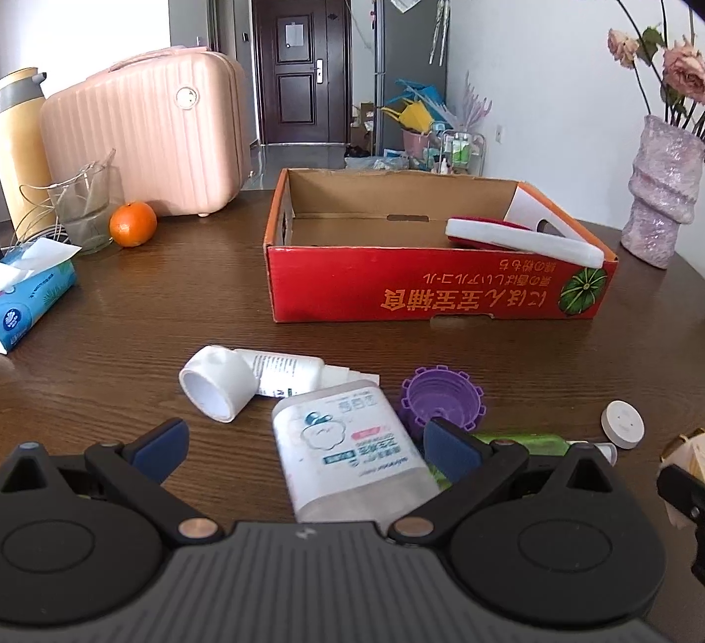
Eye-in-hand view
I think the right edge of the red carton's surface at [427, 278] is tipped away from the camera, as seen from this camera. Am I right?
yes
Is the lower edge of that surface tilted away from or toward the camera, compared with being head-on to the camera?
away
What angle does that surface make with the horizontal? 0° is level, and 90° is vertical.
87 deg
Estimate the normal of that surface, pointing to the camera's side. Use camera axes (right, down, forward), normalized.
(0.09, 0.67, -0.74)
